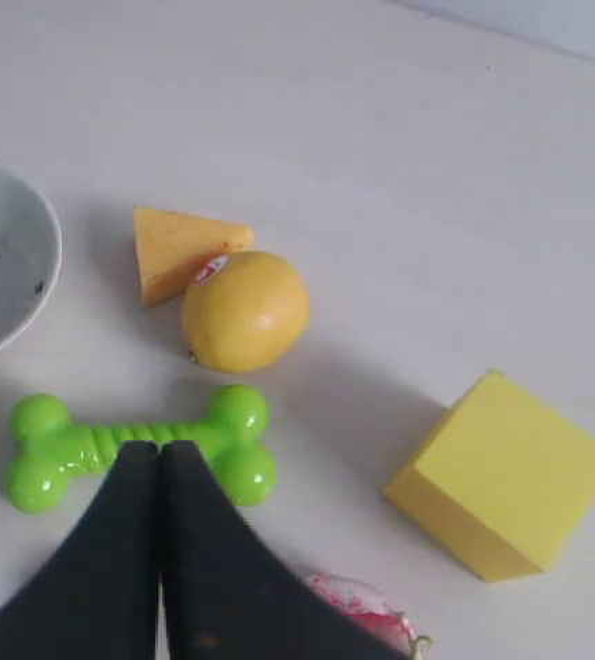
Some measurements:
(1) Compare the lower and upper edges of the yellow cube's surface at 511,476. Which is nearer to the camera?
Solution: The lower edge
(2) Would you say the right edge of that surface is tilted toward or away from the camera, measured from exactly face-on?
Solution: Away from the camera
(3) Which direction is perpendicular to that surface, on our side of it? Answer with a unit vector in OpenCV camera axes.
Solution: (0.11, -0.41, -0.91)
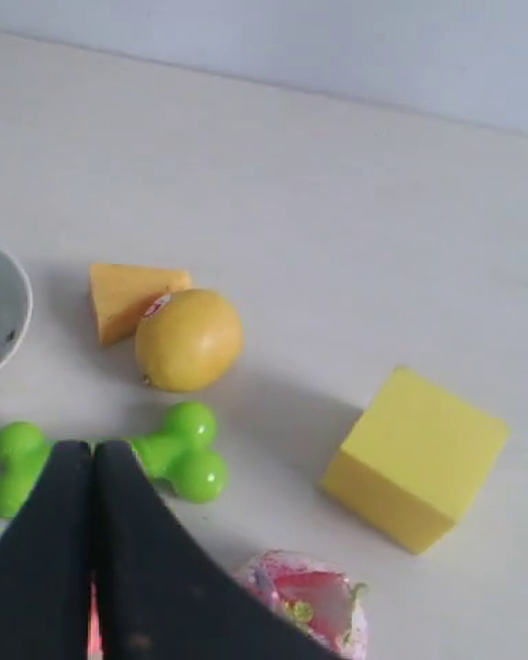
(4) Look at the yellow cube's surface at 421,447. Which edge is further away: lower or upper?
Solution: The upper edge
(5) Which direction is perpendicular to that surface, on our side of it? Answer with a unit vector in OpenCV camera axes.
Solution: (0.11, -0.53, -0.84)
